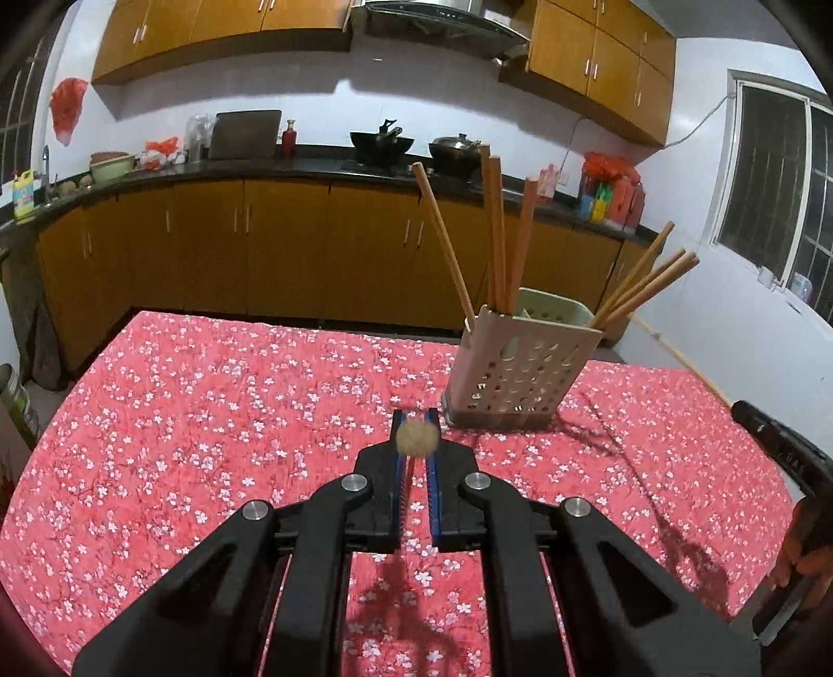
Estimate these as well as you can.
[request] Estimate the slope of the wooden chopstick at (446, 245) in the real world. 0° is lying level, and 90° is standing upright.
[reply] 59 degrees.
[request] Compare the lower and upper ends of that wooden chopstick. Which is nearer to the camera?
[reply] Upper.
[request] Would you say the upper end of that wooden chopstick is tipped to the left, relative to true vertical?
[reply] Yes.
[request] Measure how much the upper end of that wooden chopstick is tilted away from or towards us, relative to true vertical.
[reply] 7 degrees towards.
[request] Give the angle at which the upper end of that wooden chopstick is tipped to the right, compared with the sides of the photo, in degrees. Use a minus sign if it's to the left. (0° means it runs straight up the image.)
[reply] -19
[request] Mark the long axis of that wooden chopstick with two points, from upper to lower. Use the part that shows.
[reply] (415, 162) and (474, 330)
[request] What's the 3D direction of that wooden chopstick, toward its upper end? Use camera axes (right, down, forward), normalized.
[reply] [-0.35, -0.77, -0.53]
